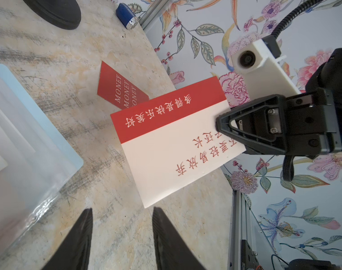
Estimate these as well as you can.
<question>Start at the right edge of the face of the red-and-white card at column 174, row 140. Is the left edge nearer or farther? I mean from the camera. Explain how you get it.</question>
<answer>Normal (right, down, forward): (0.51, -0.12, -0.85)
Result: nearer</answer>
